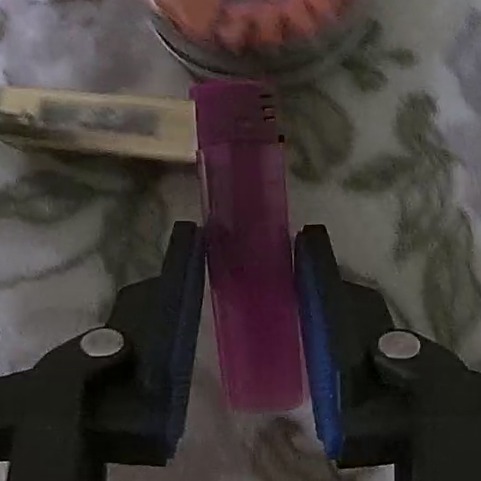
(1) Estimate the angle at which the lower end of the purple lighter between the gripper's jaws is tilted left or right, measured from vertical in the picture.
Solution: right by 5 deg
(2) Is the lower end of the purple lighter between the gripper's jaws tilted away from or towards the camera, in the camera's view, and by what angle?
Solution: away by 9 deg
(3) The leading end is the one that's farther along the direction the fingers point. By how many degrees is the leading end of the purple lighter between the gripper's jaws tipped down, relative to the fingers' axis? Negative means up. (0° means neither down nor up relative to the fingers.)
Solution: -67
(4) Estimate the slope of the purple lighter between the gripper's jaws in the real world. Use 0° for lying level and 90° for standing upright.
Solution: 13 deg
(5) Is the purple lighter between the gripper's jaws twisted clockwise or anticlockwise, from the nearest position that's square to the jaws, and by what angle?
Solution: anticlockwise by 6 deg
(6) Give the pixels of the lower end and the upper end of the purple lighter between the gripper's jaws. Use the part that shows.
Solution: (266,412) and (235,78)
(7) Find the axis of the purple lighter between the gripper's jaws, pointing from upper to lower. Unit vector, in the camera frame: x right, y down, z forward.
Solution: [0.09, 0.99, 0.12]
